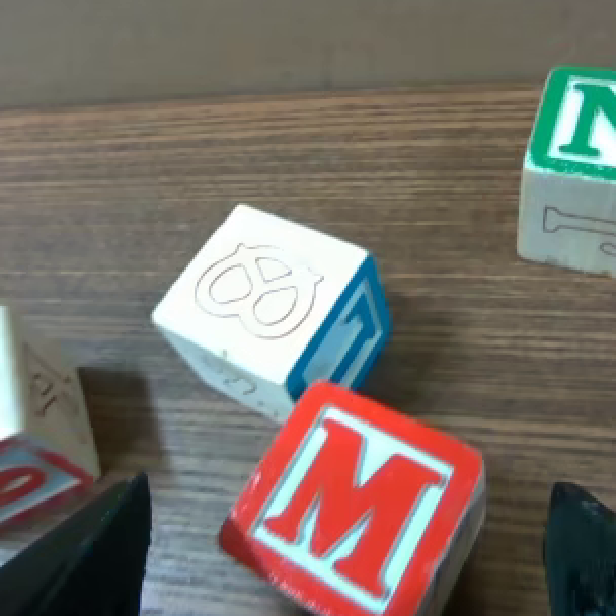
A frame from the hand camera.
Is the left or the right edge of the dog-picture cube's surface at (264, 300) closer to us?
Right
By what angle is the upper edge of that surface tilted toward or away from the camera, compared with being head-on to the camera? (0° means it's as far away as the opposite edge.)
Away by 32°
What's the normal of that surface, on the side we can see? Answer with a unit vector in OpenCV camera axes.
(-0.25, -0.50, -0.83)
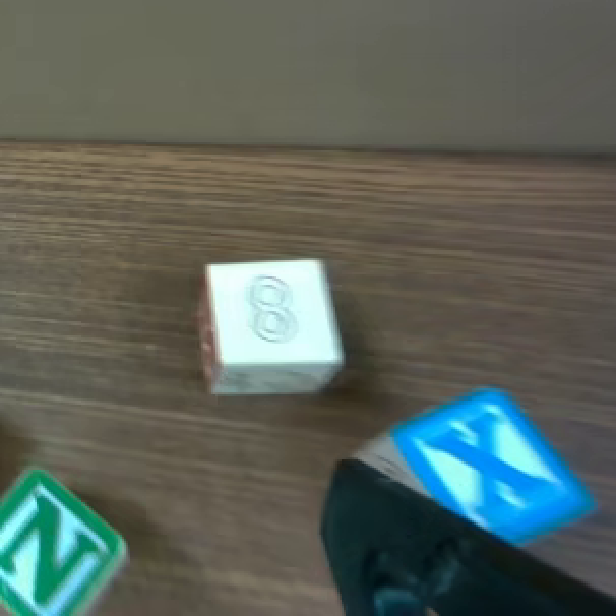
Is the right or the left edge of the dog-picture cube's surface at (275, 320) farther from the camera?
Right
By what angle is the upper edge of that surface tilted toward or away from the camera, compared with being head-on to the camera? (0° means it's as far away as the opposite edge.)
Away by 21°
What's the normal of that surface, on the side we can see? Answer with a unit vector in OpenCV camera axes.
(0.22, -0.37, -0.90)
